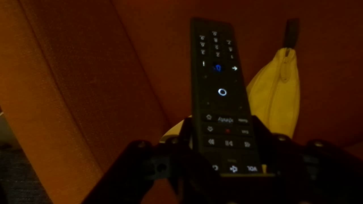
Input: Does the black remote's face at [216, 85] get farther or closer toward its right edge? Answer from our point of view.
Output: Farther
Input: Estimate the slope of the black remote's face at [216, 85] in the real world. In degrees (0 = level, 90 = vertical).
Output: 43 degrees
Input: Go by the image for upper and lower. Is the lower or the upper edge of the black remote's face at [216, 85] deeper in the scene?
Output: Upper
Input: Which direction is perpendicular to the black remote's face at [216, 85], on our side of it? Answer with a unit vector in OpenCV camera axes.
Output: (0.11, -0.48, -0.87)
